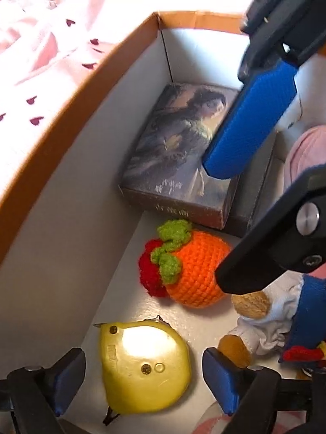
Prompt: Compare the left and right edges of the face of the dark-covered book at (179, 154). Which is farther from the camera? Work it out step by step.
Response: Normal (right, down, forward): (-0.19, -0.43, -0.88)
Result: Left.

